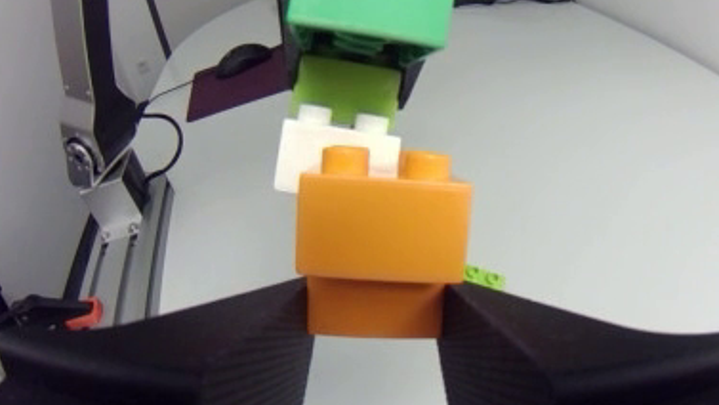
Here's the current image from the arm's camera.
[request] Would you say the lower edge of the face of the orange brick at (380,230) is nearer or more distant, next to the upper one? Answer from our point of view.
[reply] More distant
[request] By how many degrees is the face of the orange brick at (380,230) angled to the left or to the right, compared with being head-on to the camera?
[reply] Right by 3°
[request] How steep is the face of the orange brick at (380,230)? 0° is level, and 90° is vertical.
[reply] 57°
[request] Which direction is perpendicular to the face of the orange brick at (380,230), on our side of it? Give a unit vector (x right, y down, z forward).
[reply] [0.01, 0.13, -0.99]
